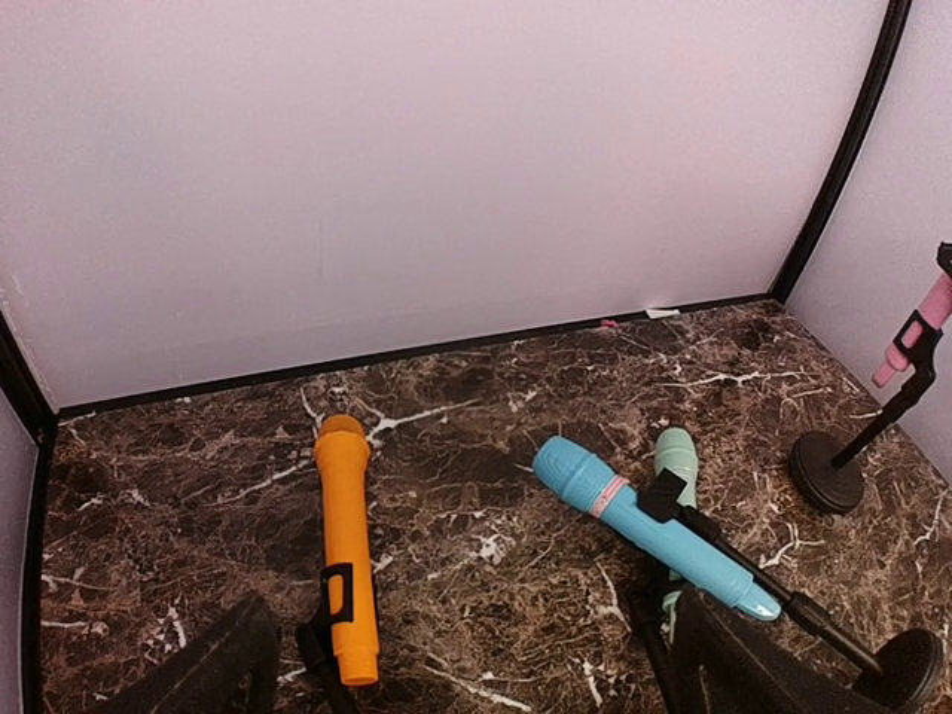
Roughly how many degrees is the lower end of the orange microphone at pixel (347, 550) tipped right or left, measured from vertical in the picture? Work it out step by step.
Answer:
Ends: lower (362, 685); upper (339, 415)
Result: Right by 5°.
